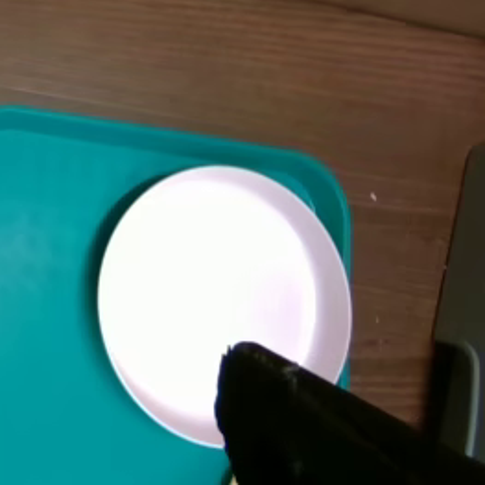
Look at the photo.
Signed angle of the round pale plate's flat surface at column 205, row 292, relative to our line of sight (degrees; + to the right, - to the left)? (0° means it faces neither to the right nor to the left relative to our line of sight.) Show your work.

Normal (right, down, forward): (0.56, -0.03, -0.82)
Result: 31

